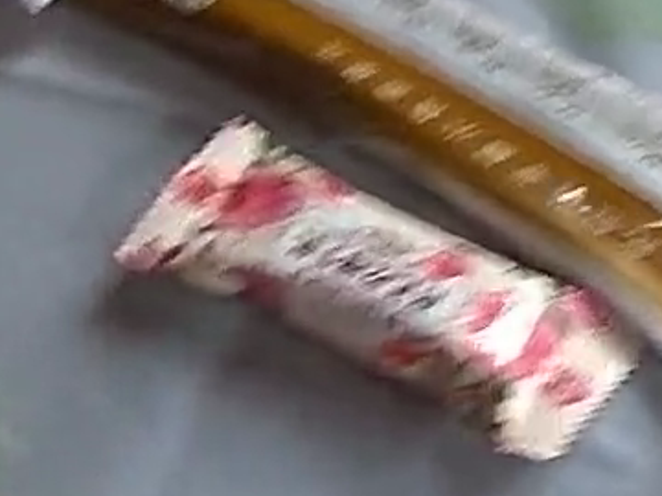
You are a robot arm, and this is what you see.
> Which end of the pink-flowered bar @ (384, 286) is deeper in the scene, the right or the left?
left
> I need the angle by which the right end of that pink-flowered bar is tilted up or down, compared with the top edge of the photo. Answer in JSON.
{"direction": "down", "degrees": 29}
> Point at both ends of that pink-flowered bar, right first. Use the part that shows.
(611, 410) and (156, 163)
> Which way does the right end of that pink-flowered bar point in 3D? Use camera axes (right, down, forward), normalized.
x=0.81, y=0.44, z=-0.39
